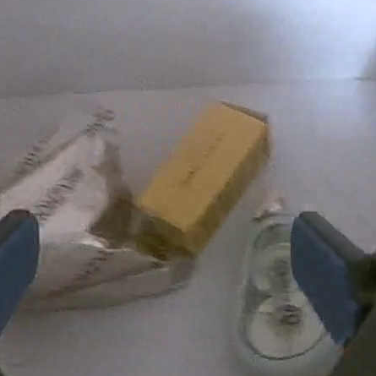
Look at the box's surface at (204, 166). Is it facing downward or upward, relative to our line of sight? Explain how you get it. Normal (right, down, forward): [-0.08, -0.51, -0.86]
Result: up
